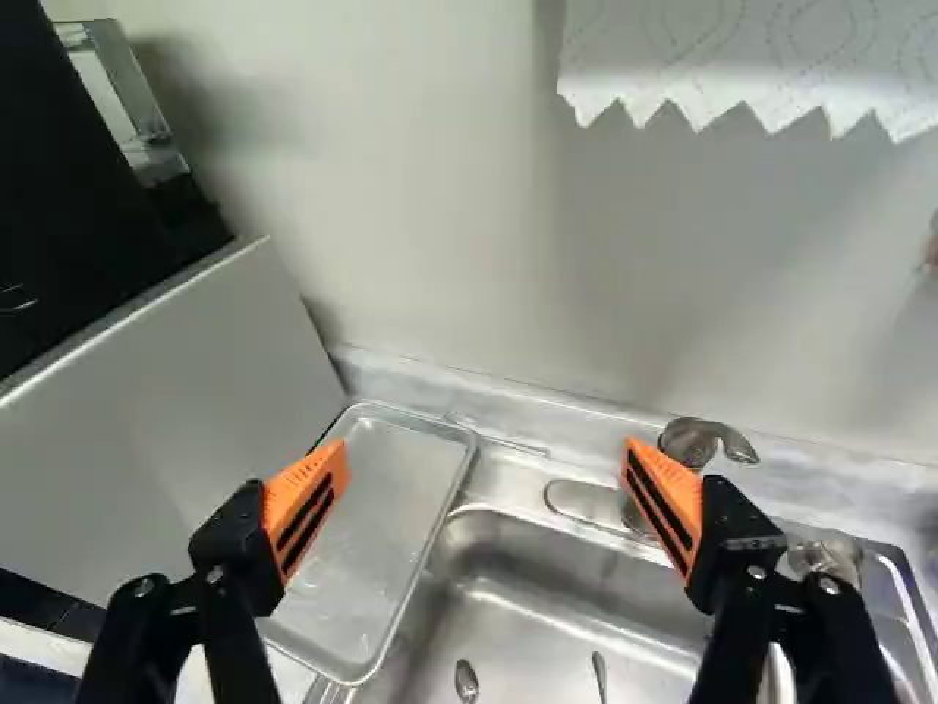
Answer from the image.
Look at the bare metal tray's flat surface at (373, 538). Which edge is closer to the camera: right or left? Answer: the right edge
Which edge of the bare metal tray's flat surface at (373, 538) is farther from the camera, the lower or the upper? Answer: the upper edge
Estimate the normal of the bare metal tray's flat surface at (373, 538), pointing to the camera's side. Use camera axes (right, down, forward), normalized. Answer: (-0.08, -0.78, -0.62)
